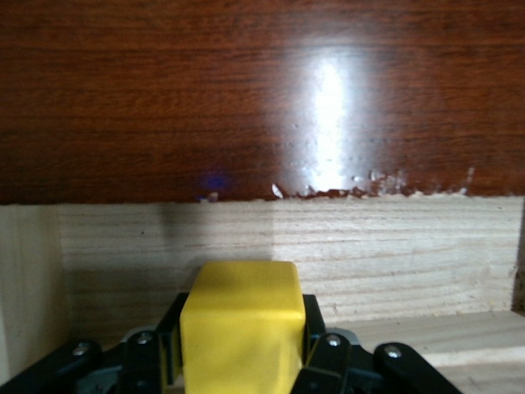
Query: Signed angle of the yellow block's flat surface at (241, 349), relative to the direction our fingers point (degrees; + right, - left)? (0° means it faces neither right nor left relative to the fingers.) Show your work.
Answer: Normal (right, down, forward): (0.01, 0.21, -0.98)
Fingers: (0.01, -0.12, 0.99)
Result: 1
